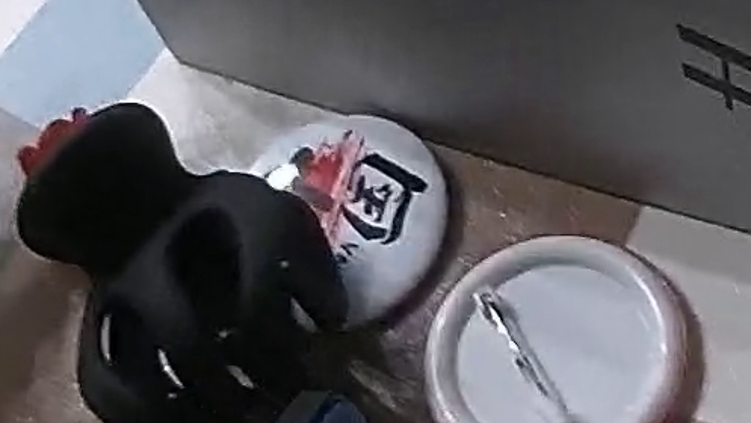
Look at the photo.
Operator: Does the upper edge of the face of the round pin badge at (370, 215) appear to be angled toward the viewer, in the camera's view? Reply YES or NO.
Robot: NO
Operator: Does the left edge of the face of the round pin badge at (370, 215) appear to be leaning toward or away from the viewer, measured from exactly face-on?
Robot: away
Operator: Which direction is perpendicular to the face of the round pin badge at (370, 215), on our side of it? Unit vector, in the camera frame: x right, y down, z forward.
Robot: [-0.28, -0.47, -0.83]
